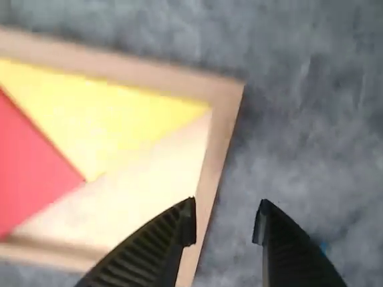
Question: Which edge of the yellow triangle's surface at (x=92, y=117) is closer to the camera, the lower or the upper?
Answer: Upper.

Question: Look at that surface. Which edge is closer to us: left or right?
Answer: Right.

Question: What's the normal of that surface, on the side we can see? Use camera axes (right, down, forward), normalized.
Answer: (-0.11, 0.36, -0.93)

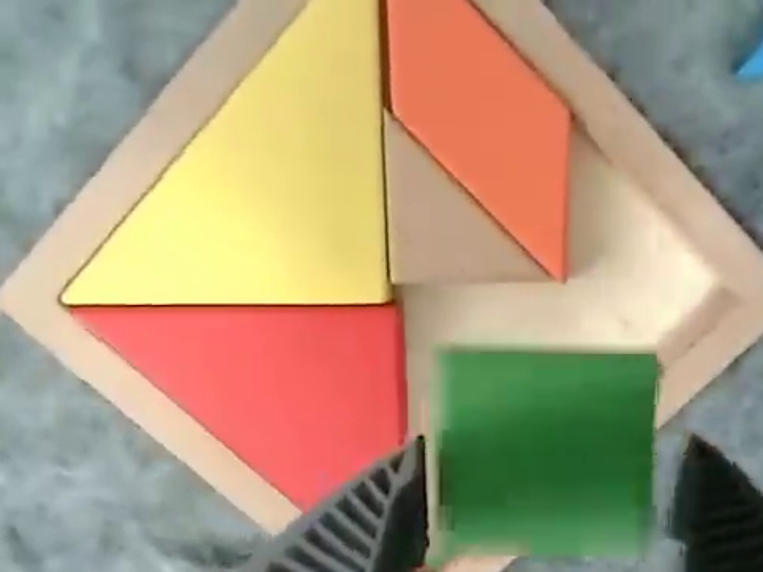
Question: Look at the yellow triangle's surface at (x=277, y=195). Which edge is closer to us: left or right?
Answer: Right.

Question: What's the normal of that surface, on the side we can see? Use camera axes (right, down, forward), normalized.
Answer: (-0.18, 0.12, -0.98)

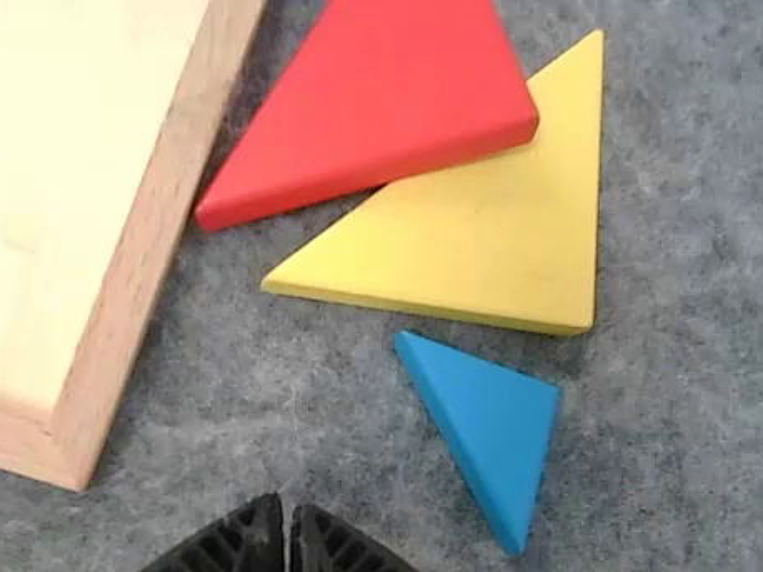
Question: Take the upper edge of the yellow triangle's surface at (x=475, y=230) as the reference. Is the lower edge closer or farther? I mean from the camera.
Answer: Closer.

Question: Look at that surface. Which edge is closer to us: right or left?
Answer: Left.

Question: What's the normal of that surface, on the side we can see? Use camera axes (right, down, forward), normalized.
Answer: (0.25, -0.29, -0.92)

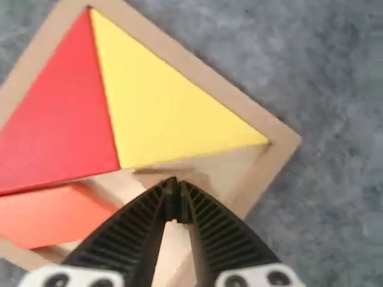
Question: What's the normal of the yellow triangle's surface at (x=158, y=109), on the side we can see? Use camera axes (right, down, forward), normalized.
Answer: (0.10, 0.12, -0.99)

